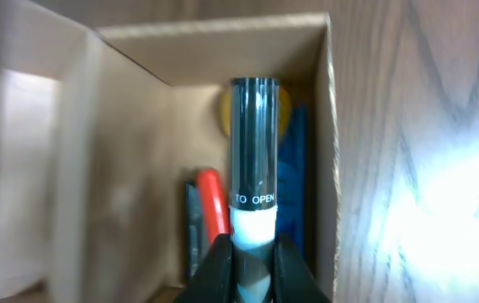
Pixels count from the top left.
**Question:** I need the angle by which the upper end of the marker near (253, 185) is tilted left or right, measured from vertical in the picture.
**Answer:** right by 1°

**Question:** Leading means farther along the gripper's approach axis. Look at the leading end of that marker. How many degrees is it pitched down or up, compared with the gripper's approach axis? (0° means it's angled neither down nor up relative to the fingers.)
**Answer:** up by 67°

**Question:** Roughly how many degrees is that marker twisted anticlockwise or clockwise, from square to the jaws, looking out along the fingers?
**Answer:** 0°

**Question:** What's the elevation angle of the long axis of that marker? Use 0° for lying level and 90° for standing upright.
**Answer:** 7°

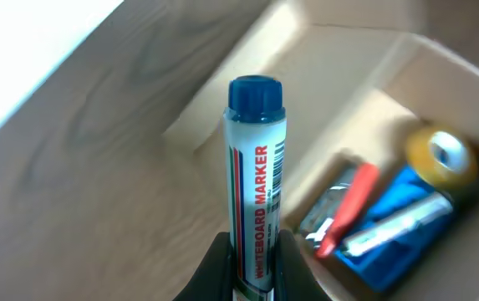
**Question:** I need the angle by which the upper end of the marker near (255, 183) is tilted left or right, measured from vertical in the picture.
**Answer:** right by 1°

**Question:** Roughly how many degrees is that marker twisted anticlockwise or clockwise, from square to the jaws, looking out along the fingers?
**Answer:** 0°

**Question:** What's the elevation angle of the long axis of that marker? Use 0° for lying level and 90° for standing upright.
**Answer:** 33°

